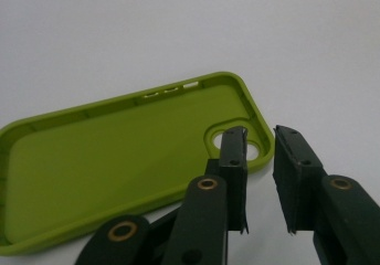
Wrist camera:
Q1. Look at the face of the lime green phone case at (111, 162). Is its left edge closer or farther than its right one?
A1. farther

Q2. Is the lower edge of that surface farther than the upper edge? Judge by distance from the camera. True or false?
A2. false

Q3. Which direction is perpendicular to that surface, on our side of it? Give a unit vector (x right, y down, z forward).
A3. (-0.08, -0.53, -0.84)

